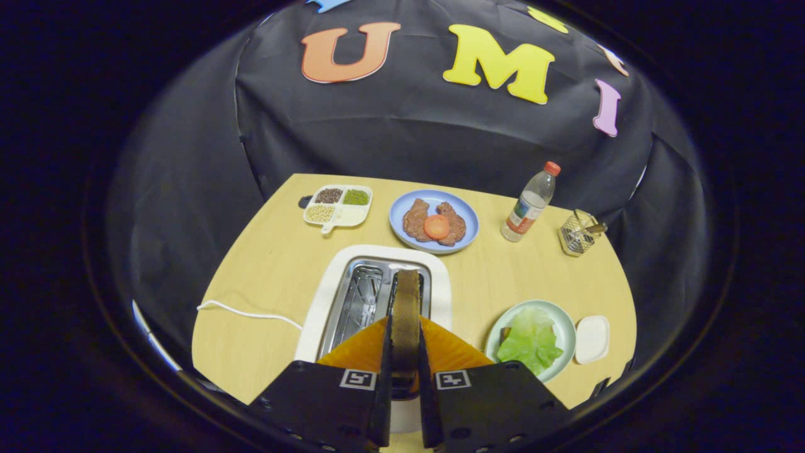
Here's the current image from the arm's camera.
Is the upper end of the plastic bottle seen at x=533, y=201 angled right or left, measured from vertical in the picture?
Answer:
Right.
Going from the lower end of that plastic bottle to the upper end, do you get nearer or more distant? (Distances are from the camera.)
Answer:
Nearer.
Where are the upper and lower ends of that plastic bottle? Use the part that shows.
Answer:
x=554, y=163 and x=507, y=239
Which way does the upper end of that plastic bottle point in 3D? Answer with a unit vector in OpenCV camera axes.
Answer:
x=0.15, y=-0.74, z=-0.65
